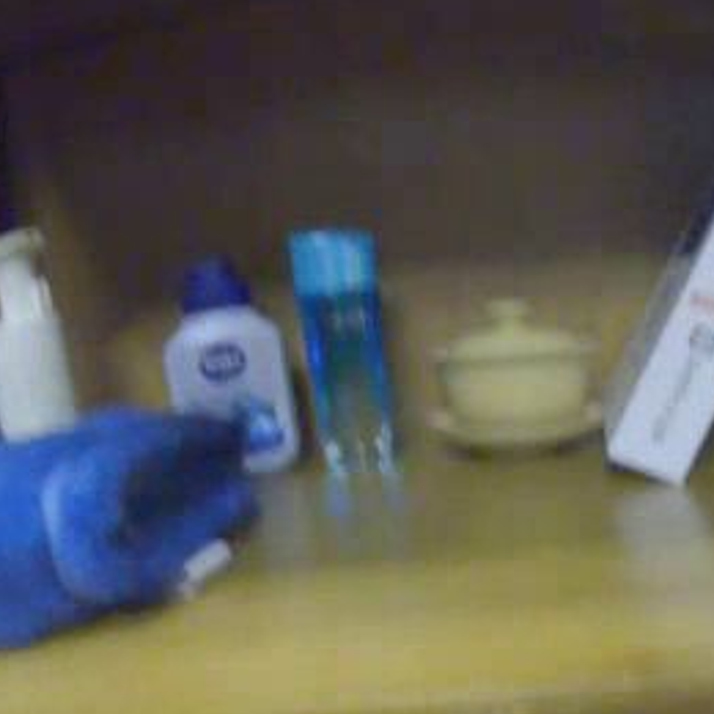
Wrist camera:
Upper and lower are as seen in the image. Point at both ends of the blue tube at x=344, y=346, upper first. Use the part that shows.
x=327, y=227 and x=364, y=468
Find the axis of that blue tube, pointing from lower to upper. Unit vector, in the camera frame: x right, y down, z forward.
(-0.14, -0.98, -0.17)
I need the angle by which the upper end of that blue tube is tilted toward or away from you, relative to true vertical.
4 degrees toward me
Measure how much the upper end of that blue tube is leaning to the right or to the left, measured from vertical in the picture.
9 degrees to the left
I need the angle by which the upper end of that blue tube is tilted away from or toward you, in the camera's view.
9 degrees toward me
